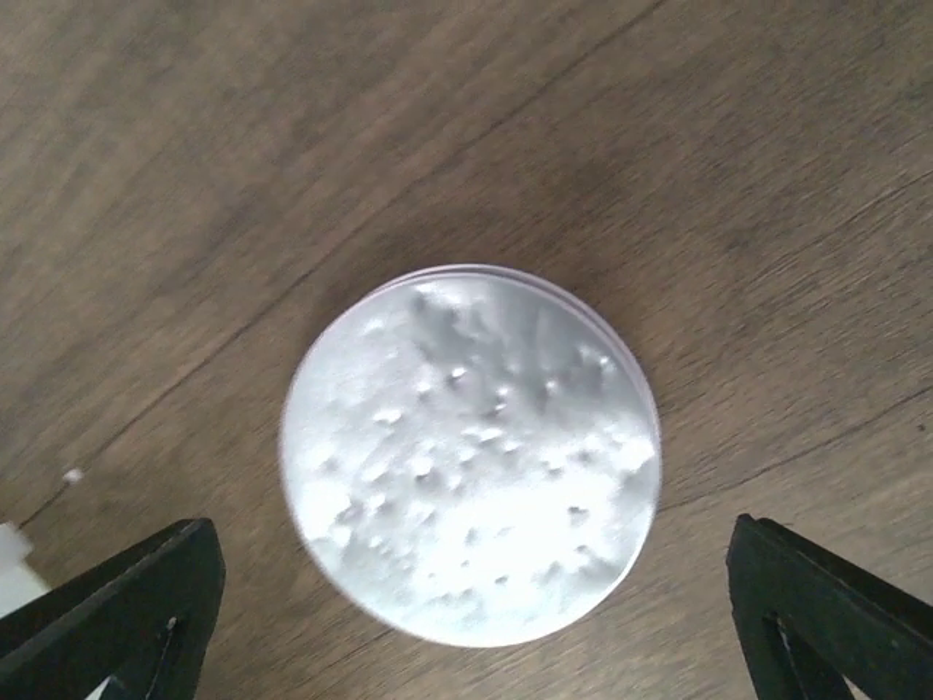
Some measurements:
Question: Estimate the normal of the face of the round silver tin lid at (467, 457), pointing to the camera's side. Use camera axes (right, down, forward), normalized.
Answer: (-0.12, 0.10, -0.99)

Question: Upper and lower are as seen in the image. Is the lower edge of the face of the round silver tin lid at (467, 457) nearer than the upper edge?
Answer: no

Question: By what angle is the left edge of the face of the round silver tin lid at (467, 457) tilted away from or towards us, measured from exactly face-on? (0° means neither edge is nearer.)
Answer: away by 7 deg

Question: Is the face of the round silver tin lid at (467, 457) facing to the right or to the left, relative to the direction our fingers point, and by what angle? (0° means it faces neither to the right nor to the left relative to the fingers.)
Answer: left by 7 deg

